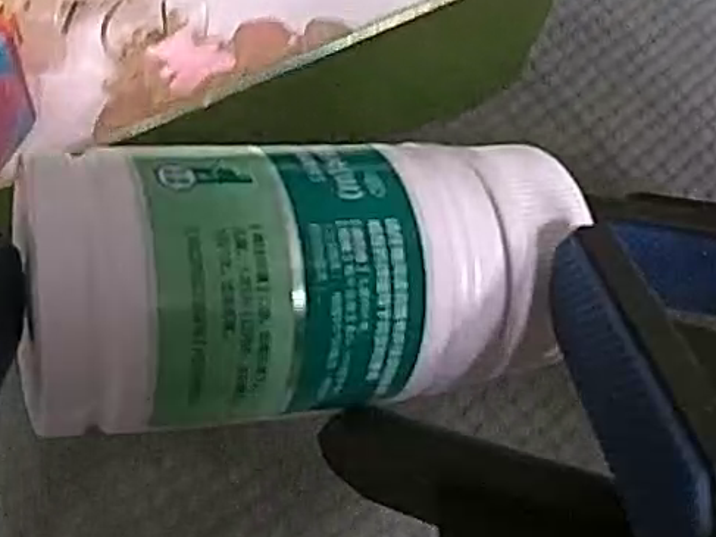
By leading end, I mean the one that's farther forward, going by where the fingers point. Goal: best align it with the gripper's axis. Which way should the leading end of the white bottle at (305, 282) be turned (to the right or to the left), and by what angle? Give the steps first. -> Ends: right (597, 241); left (11, 304)
Axis, left to right (right, down, forward): (0.90, -0.10, 0.42)
Fingers: (-0.07, -0.52, 0.85)
Result: turn it to the left by 70°
